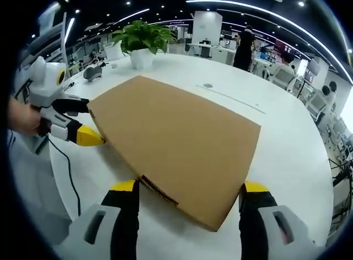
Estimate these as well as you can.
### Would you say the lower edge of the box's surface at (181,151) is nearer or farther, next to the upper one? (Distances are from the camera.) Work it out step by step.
Normal (right, down, forward): [-0.02, -0.65, -0.76]
Result: Nearer

